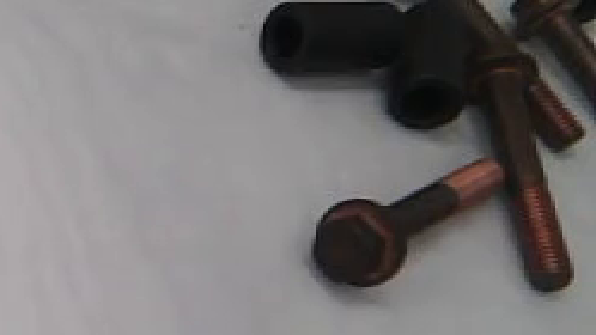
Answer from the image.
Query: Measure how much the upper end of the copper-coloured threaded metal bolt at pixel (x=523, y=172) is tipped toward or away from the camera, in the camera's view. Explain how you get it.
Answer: Ends: upper (x=493, y=54); lower (x=553, y=291)
Axis, lower to upper (right, down, forward): [-0.13, -0.81, 0.57]
Result: 33° away from the camera.
